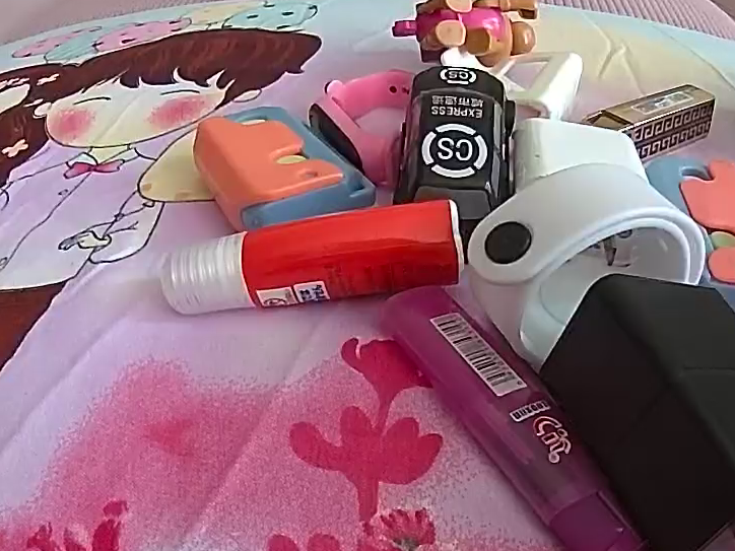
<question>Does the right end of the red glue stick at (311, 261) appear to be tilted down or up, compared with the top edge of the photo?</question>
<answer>up</answer>
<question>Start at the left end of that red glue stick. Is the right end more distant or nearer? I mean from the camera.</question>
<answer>nearer</answer>
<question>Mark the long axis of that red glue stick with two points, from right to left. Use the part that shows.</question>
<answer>(461, 239) and (162, 291)</answer>
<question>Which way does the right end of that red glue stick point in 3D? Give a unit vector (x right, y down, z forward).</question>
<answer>(0.99, -0.15, -0.07)</answer>
